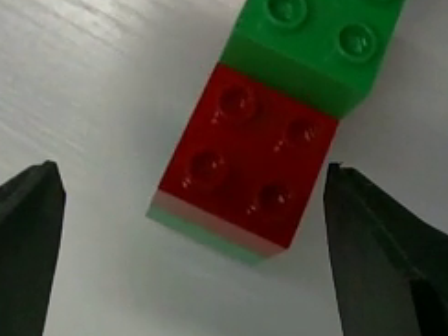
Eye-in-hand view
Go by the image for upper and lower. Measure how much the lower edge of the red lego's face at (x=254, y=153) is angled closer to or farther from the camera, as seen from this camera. Closer by 2 degrees
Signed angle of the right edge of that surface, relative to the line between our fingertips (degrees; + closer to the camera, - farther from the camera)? -1
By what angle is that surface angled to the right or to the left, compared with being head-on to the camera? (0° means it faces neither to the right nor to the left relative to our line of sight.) Right by 4 degrees
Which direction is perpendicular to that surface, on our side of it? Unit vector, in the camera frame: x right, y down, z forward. (0.02, -0.01, -1.00)
